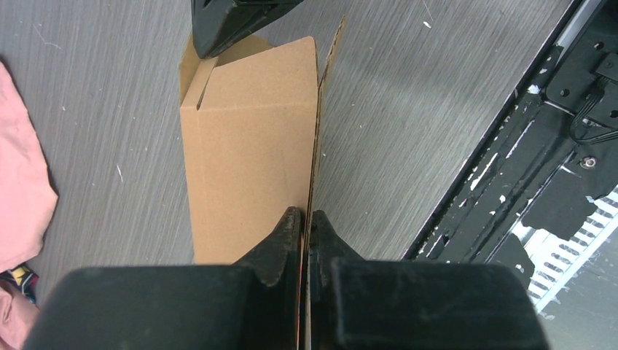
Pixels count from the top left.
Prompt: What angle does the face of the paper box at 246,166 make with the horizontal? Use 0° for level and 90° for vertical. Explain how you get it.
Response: Normal (right, down, forward): [-0.40, 0.14, -0.91]
Up: [-0.29, 0.19, -0.94]
Result: 7 deg

